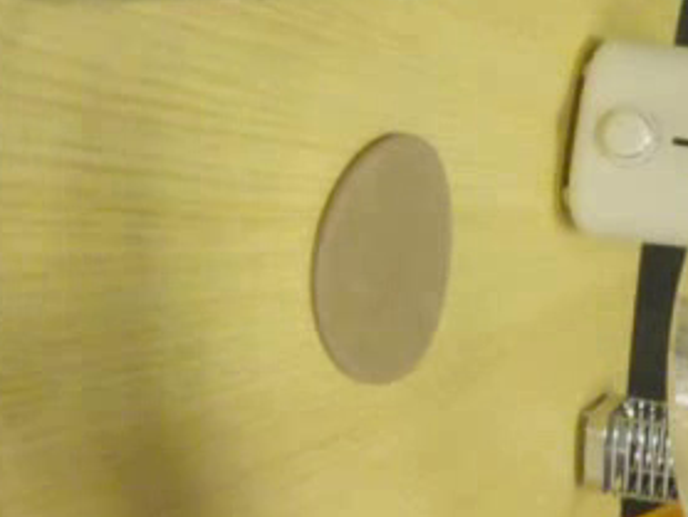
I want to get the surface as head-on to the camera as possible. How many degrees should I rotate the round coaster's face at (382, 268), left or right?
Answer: turn it left by 56 degrees
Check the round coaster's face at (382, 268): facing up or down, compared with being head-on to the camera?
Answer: down
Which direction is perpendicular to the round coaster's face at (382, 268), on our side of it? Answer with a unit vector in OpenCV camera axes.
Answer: [0.79, 0.13, -0.60]
